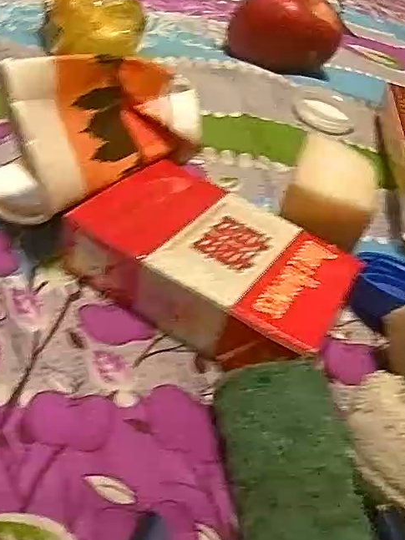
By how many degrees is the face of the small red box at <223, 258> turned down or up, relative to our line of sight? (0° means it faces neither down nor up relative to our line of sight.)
up by 48 degrees
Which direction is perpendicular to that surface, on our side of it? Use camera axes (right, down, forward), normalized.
x=0.19, y=-0.71, z=-0.68
